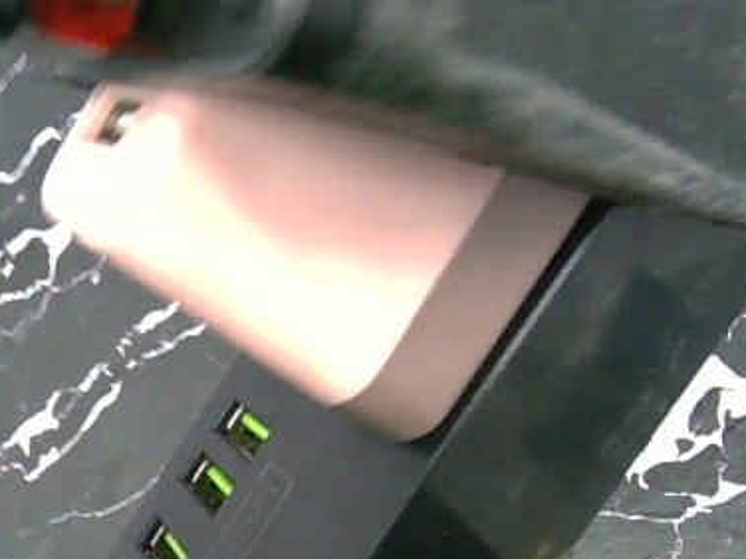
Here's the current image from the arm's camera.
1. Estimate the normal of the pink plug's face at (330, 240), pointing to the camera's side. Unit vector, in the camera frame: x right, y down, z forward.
(0.48, 0.22, -0.85)
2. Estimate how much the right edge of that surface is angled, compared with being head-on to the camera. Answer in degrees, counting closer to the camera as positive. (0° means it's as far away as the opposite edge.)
-27
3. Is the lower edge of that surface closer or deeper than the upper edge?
deeper
